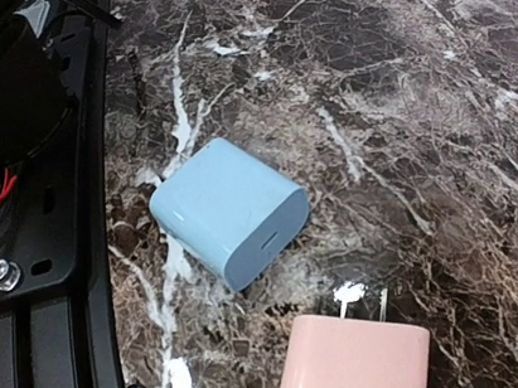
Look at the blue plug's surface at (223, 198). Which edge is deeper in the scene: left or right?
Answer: the left edge
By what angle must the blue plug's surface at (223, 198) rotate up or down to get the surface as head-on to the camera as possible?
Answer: turn it down by 34 deg
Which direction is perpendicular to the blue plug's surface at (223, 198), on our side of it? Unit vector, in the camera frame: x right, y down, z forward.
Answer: (-0.15, -0.56, -0.82)
